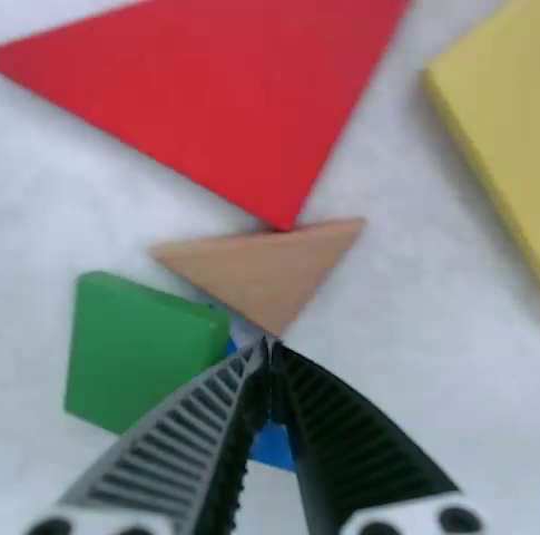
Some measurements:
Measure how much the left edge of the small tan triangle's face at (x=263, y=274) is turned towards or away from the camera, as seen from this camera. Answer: Away from the camera by 6 deg.
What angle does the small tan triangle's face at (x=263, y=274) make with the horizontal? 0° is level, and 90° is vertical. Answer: 2 deg.
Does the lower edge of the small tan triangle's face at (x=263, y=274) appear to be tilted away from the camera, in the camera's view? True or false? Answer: True.
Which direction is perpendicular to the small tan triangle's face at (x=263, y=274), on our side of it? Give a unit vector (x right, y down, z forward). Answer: (-0.08, 0.26, -0.96)
